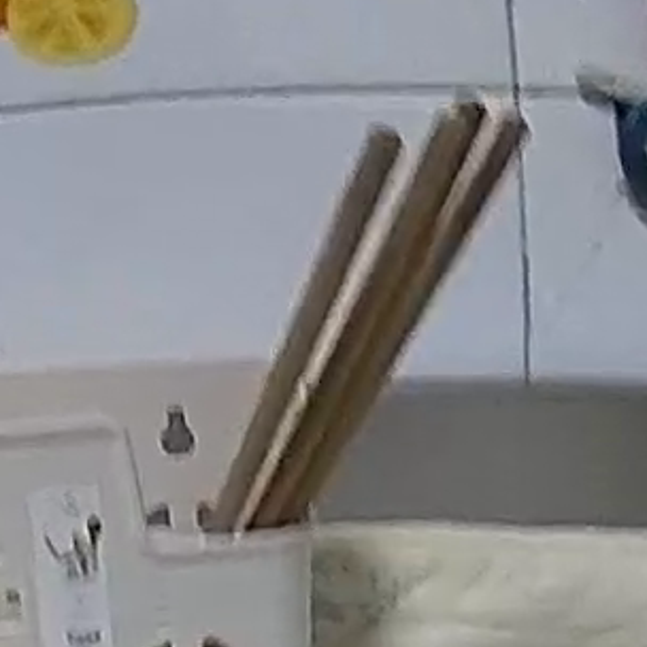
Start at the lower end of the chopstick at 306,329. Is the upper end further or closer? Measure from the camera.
closer

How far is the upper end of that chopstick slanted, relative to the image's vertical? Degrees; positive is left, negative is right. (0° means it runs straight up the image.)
-23

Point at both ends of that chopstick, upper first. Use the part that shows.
391,128 and 218,530

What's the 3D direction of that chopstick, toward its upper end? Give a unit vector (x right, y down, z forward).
(0.35, -0.77, -0.54)

